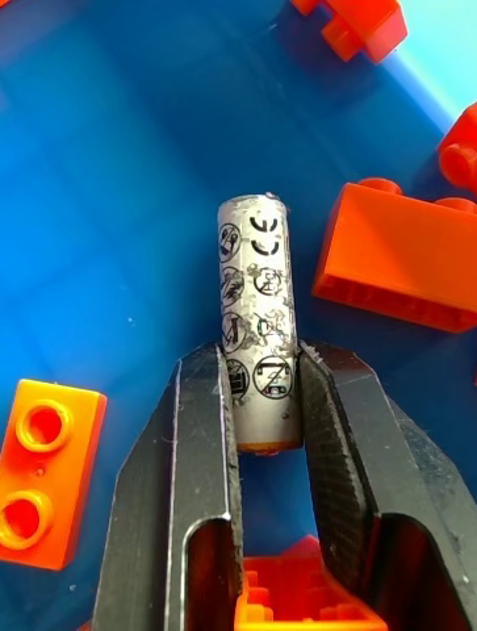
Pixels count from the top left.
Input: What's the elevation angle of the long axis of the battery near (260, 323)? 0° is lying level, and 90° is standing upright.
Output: 8°
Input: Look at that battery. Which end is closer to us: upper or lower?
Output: the lower end
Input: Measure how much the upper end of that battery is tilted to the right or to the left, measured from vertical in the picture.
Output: 4° to the left
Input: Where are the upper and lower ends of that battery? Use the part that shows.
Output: (252, 194) and (268, 452)
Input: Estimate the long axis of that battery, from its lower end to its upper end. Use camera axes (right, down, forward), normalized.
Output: [-0.04, -0.92, 0.38]
